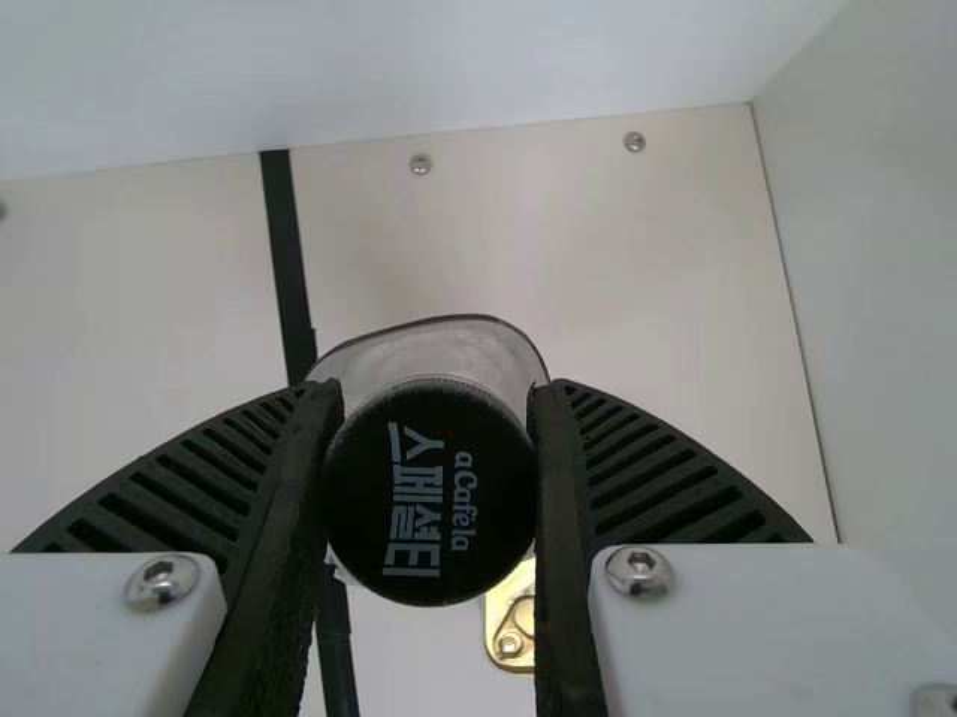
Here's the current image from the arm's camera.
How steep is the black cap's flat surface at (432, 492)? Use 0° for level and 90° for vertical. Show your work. Normal (right, down, forward): x=0.04, y=0.13, z=-0.99
Up: x=0.08, y=-0.12, z=-0.99
Result: 14 degrees.
